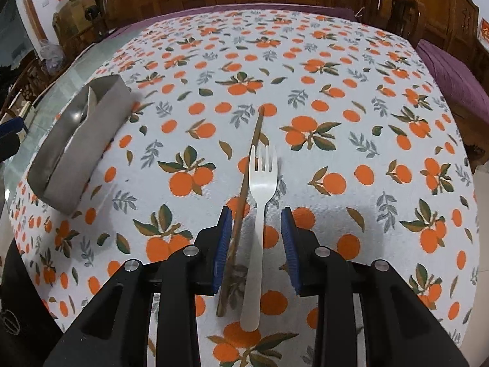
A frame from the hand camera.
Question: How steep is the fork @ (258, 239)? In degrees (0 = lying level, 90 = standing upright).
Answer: 0 deg

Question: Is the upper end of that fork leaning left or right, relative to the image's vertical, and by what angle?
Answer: right by 6 deg

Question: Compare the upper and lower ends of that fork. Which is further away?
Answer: upper

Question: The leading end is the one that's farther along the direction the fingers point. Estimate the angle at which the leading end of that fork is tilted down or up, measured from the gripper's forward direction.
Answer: up by 45 deg

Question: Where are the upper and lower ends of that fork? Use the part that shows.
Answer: (266, 146) and (248, 331)

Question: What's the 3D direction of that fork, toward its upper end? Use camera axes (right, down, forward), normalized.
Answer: x=0.12, y=-0.90, z=0.42

